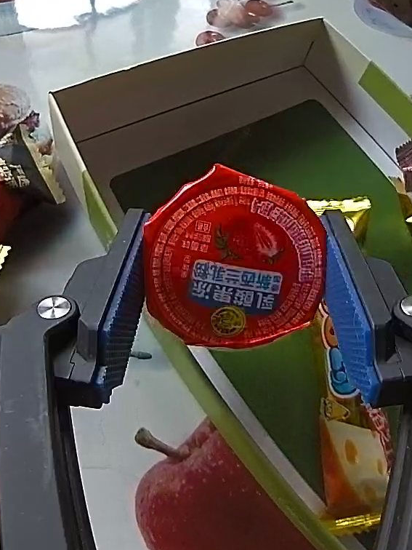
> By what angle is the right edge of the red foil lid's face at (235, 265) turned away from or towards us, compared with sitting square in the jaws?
away from us by 1 degree
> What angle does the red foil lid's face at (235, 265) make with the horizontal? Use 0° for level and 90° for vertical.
33 degrees
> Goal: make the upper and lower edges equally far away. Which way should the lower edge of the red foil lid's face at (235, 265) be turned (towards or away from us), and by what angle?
turn it towards us by 9 degrees
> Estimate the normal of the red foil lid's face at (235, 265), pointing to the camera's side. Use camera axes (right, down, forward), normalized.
[-0.01, 0.18, -0.98]
